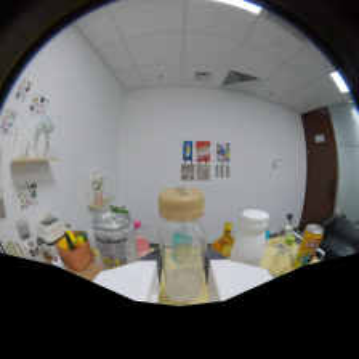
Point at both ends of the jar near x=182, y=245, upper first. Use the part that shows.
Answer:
x=180, y=188 and x=185, y=300
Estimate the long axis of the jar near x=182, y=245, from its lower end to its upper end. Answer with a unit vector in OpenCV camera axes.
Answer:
(-0.04, -0.99, -0.13)
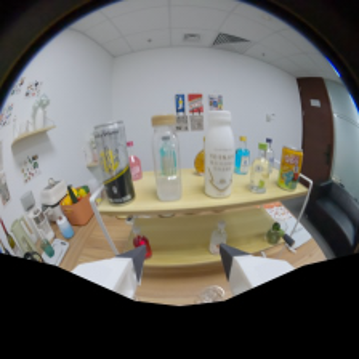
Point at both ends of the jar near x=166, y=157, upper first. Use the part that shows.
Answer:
x=163, y=115 and x=170, y=200
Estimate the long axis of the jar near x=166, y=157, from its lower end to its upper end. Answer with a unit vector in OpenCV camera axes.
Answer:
(-0.05, -0.94, -0.34)
